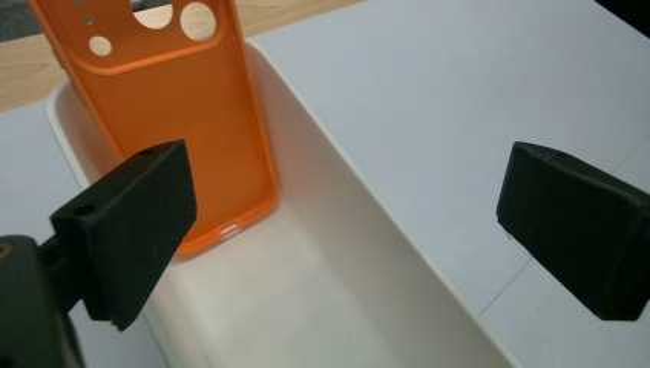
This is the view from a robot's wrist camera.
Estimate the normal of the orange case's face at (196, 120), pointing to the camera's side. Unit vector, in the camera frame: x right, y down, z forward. (0.55, 0.45, -0.70)
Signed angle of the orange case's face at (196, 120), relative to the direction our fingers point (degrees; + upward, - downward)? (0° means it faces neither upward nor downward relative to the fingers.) -15
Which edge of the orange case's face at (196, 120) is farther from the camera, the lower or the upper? The lower edge
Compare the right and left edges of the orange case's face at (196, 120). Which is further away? The right edge
